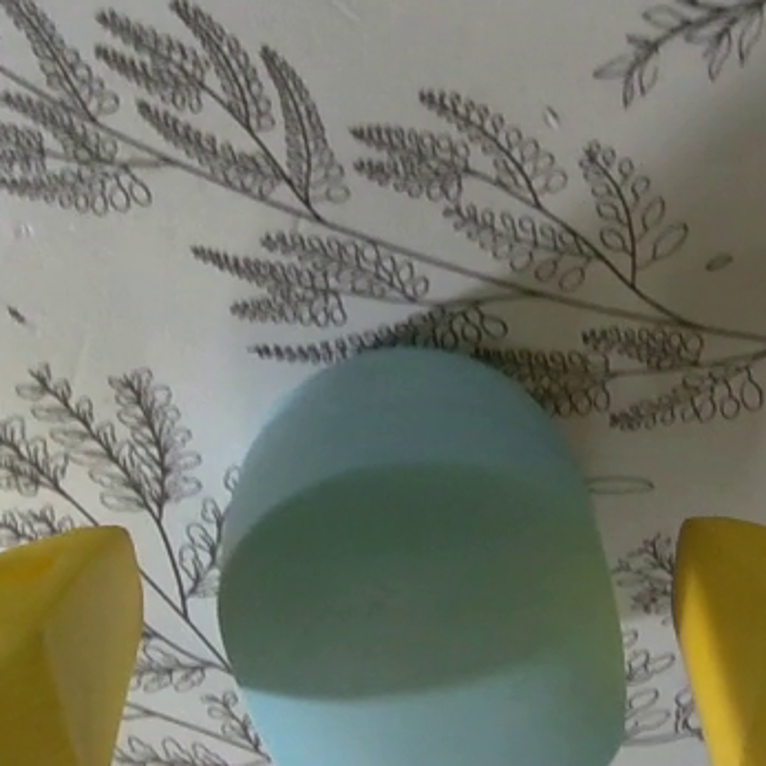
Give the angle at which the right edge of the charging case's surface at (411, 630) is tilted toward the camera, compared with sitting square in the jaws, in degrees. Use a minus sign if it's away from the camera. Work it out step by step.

Normal (right, down, forward): [-0.03, 0.39, -0.92]
Line between the fingertips: [1.00, -0.02, -0.02]
Result: 1

